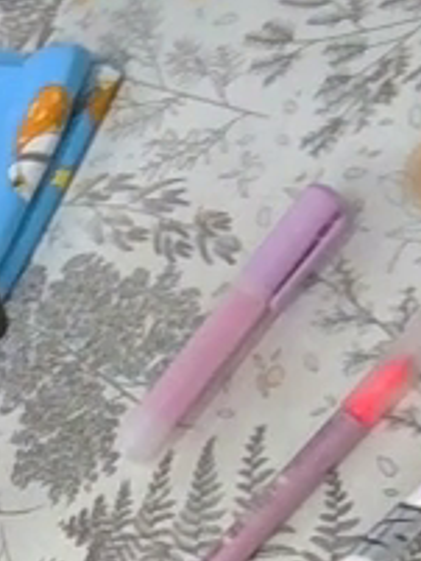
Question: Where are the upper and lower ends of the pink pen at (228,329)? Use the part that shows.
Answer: (338,195) and (124,455)

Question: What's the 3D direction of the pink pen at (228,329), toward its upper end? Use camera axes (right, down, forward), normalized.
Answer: [0.62, -0.79, 0.04]

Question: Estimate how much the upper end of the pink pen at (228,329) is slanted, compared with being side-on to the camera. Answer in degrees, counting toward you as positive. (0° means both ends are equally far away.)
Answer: -1

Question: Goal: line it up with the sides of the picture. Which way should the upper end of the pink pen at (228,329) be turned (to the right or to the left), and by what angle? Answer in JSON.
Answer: {"turn": "left", "degrees": 39}

